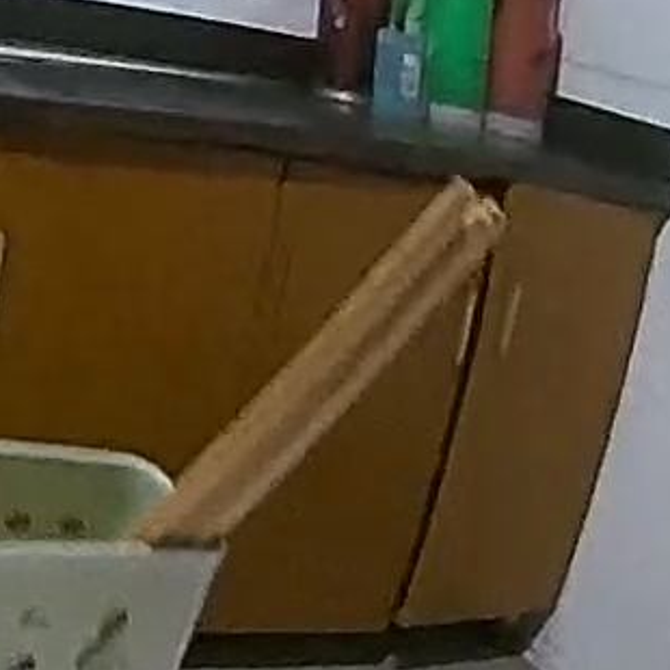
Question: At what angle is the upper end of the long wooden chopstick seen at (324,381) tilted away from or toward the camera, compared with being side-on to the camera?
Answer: 19° toward.

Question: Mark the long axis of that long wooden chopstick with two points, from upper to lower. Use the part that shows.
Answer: (484,196) and (151,558)

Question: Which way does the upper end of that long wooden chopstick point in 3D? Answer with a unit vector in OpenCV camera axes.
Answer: [0.67, -0.69, -0.29]

